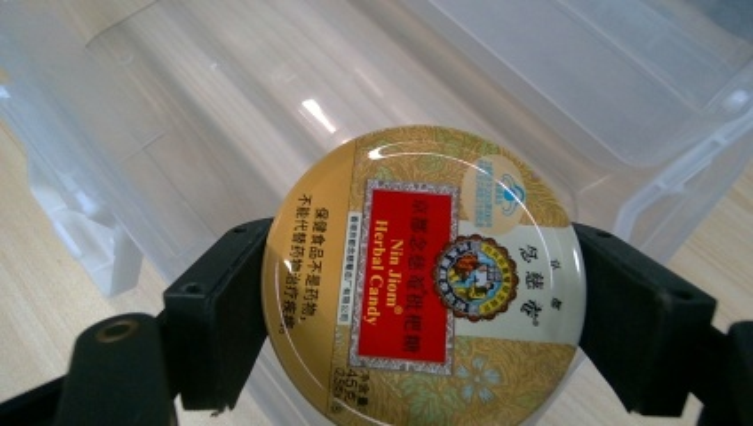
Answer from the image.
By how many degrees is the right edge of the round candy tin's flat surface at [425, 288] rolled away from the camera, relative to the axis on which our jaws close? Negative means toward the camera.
-2
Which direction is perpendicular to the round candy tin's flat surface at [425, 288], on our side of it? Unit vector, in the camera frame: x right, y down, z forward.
(-0.02, -0.26, -0.97)
